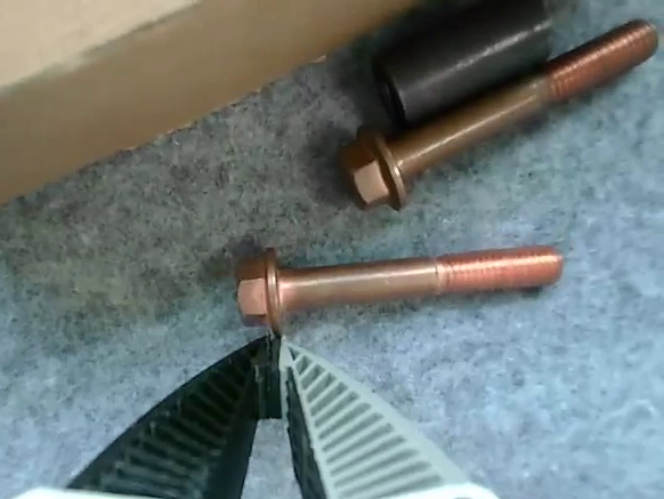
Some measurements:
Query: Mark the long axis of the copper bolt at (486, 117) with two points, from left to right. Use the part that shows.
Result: (350, 185) and (657, 33)
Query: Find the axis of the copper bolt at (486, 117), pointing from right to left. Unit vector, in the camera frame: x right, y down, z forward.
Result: x=-0.89, y=0.44, z=-0.14
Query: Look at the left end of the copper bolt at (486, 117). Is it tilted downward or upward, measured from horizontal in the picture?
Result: Downward
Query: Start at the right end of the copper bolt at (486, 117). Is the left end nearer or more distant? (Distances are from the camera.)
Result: Nearer
